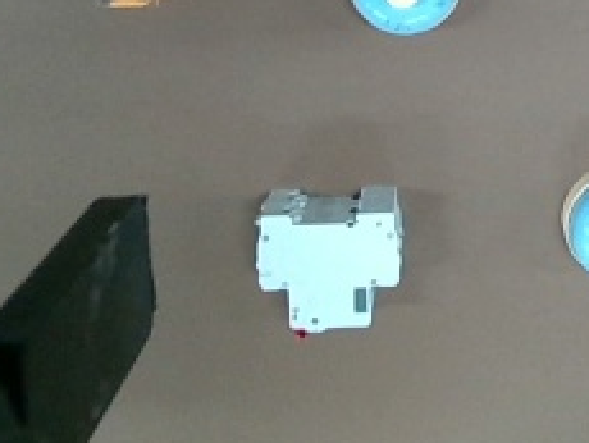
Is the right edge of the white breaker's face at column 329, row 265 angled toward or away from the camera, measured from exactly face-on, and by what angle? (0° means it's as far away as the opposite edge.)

Toward by 7 degrees

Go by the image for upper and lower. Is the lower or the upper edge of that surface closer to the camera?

Upper

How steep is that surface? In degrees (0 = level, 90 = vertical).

0 degrees

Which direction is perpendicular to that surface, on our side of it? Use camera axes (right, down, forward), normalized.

x=-0.14, y=0.43, z=-0.89

